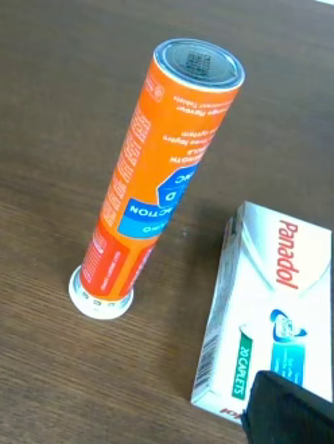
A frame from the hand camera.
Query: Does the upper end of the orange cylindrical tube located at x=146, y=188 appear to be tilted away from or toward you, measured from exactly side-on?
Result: Toward
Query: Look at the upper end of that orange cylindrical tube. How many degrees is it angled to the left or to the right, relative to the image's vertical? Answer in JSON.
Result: {"direction": "right", "degrees": 24}
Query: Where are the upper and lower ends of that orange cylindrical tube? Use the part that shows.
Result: x=209, y=44 and x=90, y=316
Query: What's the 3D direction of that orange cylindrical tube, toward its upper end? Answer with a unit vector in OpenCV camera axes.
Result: (0.32, -0.62, -0.72)
